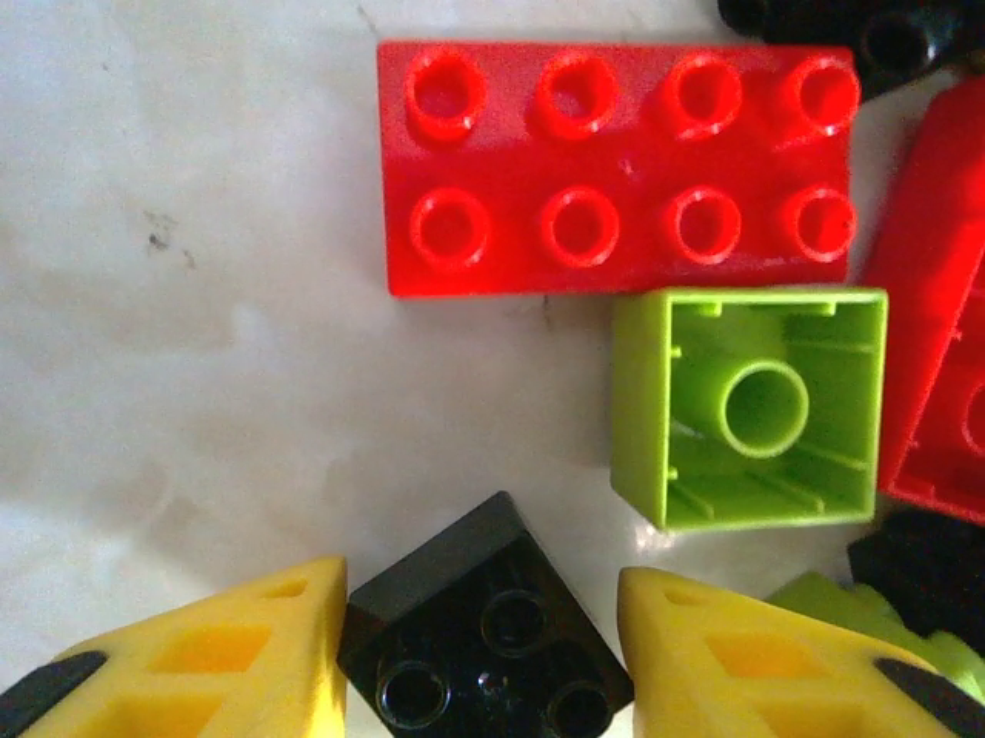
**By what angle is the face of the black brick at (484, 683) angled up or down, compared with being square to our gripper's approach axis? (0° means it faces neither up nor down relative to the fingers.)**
24 degrees up

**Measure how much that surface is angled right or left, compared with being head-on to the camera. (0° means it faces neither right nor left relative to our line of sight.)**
7 degrees right

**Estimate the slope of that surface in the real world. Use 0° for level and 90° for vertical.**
4 degrees

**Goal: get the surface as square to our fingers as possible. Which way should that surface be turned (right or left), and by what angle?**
turn it 7 degrees left

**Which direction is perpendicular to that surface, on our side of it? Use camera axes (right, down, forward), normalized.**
[0.11, 0.03, -0.99]

